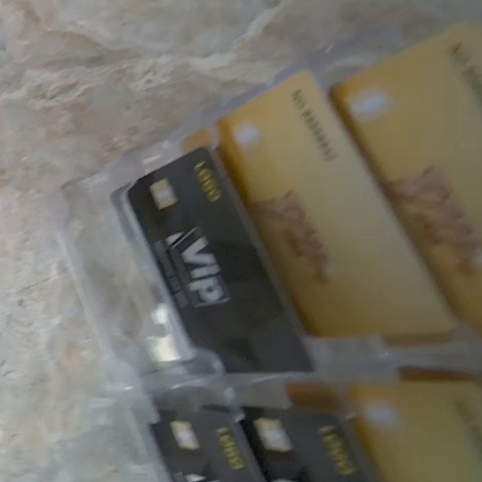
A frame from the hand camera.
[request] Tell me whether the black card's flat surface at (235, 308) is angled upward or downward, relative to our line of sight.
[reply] Downward
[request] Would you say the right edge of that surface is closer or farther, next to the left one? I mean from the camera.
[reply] Closer
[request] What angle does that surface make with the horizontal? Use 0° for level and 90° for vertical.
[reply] 46 degrees
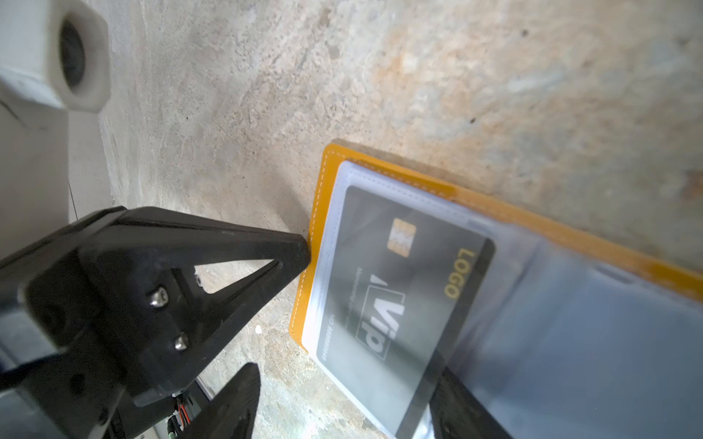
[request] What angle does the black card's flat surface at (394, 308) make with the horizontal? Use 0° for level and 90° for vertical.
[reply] 2 degrees
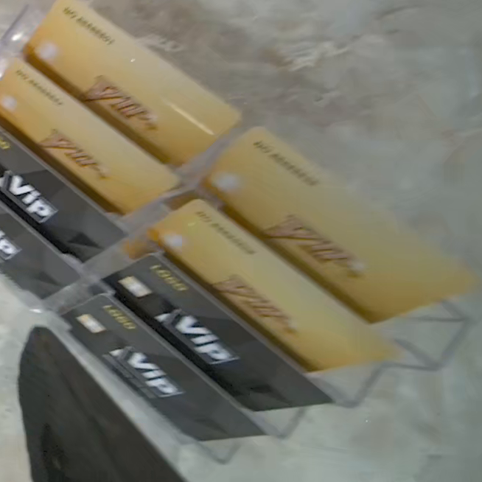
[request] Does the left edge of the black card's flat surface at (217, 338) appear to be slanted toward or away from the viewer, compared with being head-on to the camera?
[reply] Away from the viewer
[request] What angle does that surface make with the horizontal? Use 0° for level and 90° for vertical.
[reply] 60 degrees
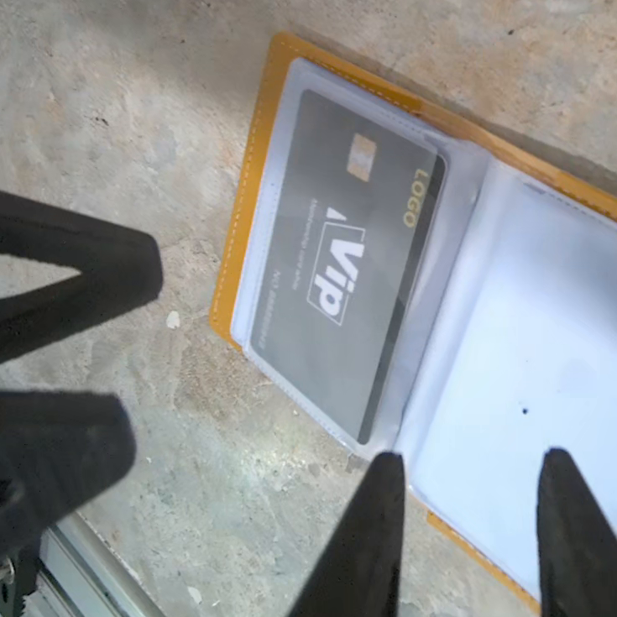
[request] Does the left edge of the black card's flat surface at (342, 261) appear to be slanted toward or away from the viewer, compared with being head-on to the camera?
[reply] Away from the viewer
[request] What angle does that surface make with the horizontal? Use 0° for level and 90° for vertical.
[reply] 0 degrees
